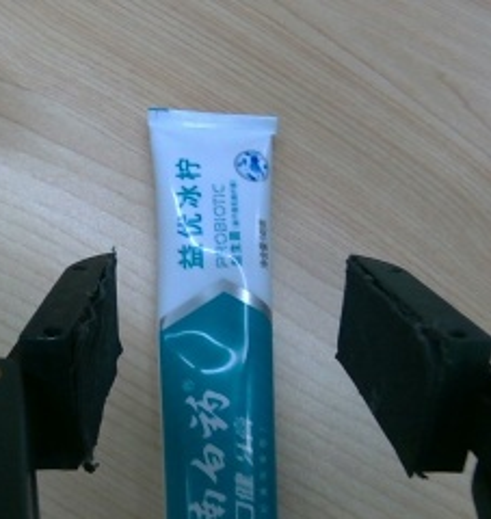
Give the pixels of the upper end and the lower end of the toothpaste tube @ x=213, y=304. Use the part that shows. x=209, y=106 and x=217, y=518
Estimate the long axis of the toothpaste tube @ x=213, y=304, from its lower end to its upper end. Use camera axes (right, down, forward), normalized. [-0.04, -0.96, 0.27]
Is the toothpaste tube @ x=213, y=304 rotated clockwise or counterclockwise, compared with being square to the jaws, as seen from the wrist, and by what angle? 0°
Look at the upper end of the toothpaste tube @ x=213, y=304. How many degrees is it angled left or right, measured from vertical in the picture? 1° left
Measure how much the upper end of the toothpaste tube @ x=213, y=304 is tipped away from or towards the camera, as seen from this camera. 12° away from the camera
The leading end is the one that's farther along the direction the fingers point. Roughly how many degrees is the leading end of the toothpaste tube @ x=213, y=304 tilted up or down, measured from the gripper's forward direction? 56° up
